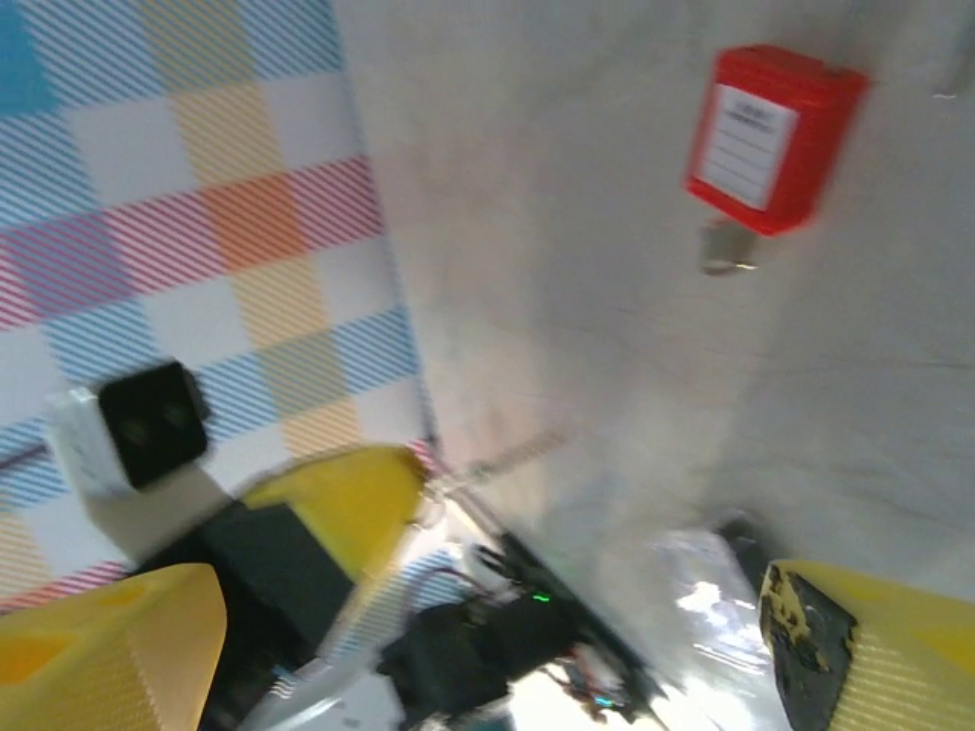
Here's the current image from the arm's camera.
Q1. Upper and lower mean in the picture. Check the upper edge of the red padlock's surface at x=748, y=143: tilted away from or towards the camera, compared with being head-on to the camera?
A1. towards the camera

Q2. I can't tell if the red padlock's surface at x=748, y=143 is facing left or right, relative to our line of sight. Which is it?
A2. left

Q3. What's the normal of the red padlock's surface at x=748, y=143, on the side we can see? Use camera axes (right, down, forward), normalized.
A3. x=-0.87, y=0.32, z=-0.37

